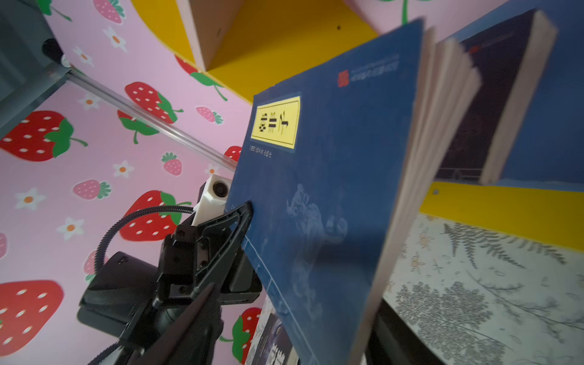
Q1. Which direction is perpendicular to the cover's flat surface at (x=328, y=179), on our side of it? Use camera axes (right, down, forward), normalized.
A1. [-0.85, -0.17, -0.50]

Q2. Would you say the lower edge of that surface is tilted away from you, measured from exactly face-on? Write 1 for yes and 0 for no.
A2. 0

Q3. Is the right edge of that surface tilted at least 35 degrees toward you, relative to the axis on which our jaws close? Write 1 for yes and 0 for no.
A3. 1

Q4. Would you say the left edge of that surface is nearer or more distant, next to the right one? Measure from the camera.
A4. More distant

